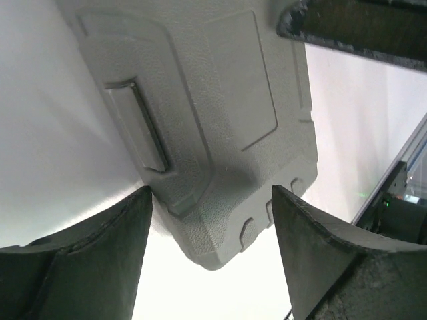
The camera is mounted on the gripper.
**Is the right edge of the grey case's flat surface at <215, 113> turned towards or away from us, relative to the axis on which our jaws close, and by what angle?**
38° away from us

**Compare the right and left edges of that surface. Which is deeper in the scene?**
the right edge

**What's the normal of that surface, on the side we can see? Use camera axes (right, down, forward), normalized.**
[0.61, 0.20, -0.77]

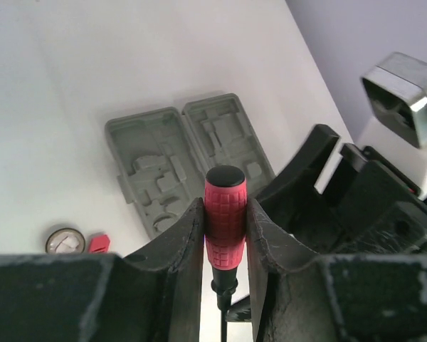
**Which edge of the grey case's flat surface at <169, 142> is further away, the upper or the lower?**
the upper edge

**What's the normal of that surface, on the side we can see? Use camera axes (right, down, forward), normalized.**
[0.43, -0.28, -0.85]

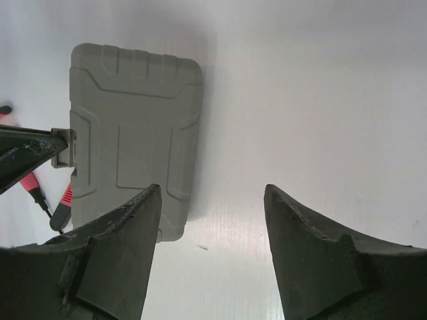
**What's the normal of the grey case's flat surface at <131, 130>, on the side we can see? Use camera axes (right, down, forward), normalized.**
[0.28, 0.23, -0.93]

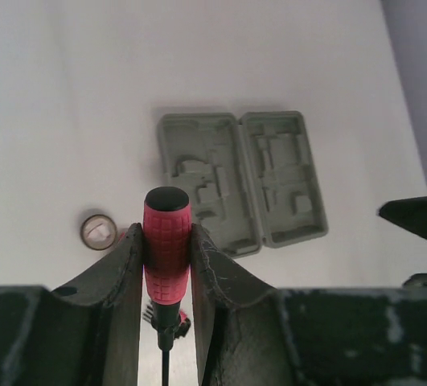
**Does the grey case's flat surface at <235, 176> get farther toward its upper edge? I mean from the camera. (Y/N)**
Y

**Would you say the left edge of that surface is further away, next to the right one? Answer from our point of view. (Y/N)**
N

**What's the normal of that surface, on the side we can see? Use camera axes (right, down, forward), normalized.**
[0.47, -0.17, -0.87]

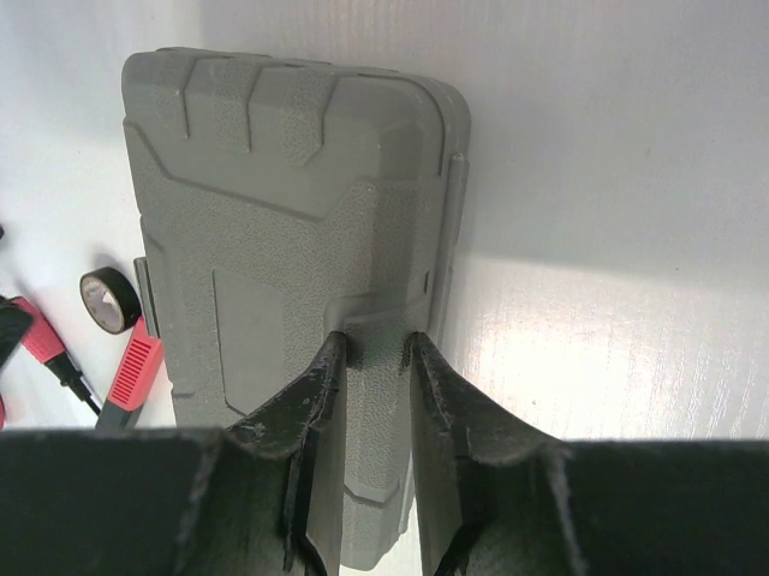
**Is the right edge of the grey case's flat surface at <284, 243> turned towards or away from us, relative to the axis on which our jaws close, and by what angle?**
29° towards us

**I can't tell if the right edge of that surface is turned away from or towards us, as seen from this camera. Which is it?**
towards us

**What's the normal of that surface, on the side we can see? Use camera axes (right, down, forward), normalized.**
[-0.48, 0.39, -0.79]

